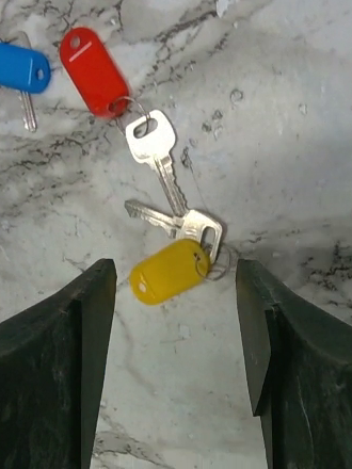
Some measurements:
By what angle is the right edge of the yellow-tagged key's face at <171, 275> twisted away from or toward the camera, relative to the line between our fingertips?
toward by 30°
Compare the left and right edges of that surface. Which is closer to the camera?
right
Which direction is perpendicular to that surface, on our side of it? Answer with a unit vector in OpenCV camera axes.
(-0.53, 0.19, -0.83)
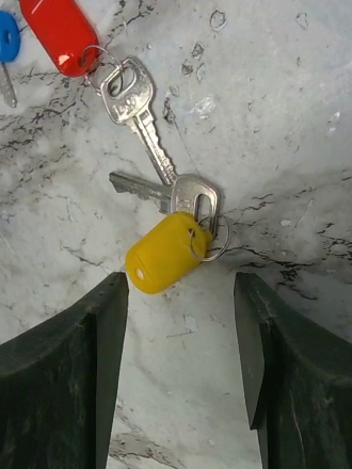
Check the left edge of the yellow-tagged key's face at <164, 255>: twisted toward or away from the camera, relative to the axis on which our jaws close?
away
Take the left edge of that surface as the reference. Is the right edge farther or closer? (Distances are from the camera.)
closer
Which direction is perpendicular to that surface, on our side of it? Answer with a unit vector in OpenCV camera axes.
(-0.63, 0.27, -0.73)
